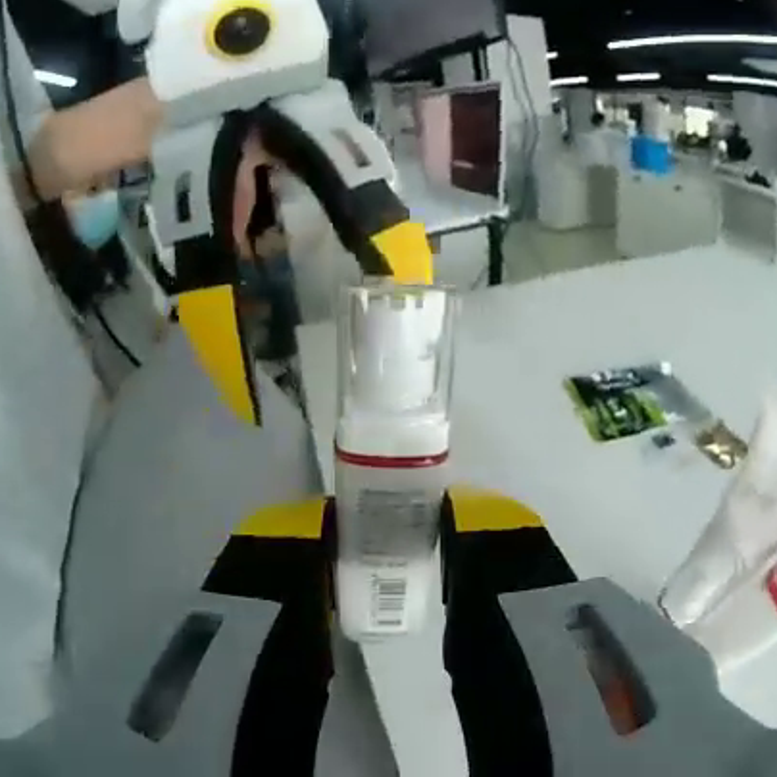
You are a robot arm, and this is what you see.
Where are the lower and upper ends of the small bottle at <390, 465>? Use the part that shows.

<384, 641> and <394, 285>

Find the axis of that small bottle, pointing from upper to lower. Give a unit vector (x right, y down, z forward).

x=-0.02, y=0.93, z=0.38

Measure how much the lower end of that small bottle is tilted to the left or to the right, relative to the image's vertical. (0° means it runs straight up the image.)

left by 2 degrees

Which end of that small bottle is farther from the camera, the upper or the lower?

lower

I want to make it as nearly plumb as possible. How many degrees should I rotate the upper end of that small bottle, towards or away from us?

turn it towards us by 13 degrees

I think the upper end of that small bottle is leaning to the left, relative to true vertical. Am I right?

no

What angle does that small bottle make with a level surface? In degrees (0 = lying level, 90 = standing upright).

75 degrees

